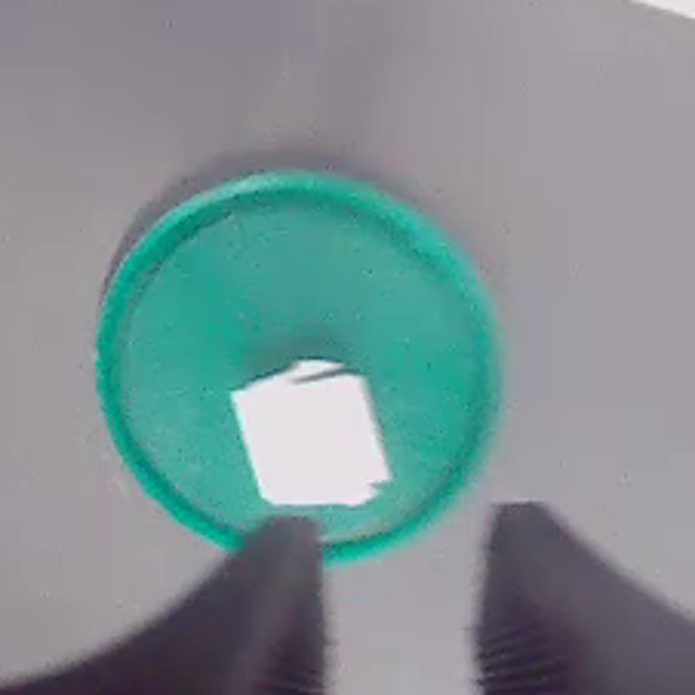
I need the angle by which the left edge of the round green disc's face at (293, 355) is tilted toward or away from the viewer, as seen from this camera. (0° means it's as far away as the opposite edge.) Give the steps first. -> Normal (right, down, forward): x=-0.06, y=-0.02, z=-1.00
Result: 7 degrees away
